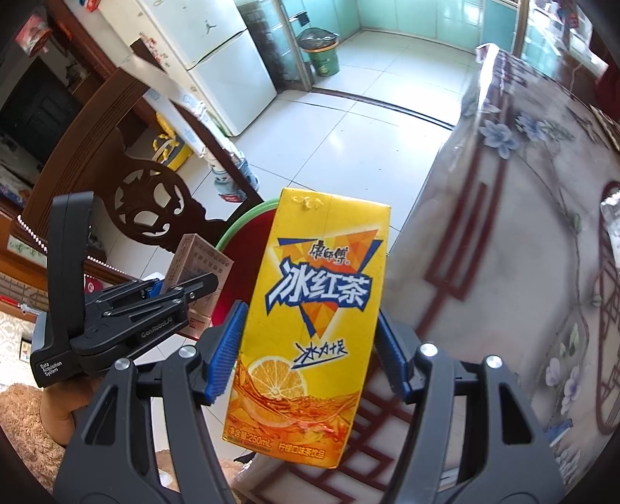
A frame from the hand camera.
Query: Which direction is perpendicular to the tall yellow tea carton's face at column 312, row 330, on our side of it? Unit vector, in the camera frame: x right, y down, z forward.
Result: [-0.05, -0.29, -0.95]
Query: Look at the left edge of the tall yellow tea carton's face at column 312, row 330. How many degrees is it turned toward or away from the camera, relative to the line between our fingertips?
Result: away from the camera by 3 deg
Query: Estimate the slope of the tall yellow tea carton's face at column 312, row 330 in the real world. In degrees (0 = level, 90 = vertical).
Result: 12 deg
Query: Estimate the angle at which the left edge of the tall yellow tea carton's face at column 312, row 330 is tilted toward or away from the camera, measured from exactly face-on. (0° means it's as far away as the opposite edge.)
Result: away from the camera by 2 deg
